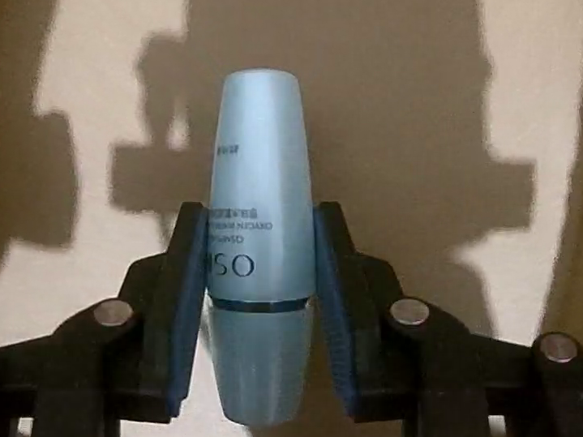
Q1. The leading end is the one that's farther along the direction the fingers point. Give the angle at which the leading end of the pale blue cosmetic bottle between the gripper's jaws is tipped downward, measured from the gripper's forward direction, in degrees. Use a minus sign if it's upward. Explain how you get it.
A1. Ends: upper x=261, y=69; lower x=262, y=429
Axis, lower to upper (right, down, forward): [-0.01, -1.00, -0.01]
Fingers: [-0.06, -0.50, 0.87]
Result: -61

